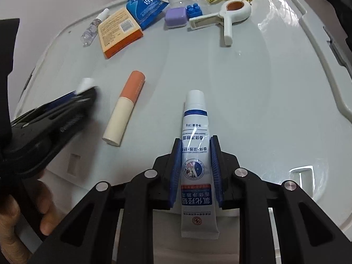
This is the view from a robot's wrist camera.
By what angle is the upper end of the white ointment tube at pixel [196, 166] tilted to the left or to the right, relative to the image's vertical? left by 3 deg
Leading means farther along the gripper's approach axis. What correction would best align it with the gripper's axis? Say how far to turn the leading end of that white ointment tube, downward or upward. turn it down by 42 deg
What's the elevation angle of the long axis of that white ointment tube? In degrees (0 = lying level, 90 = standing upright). 4 deg
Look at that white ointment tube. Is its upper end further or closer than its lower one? further
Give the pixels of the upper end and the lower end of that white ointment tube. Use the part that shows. [193, 89] and [199, 240]
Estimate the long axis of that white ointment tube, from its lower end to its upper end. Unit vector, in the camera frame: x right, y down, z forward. [0.02, -0.92, 0.40]
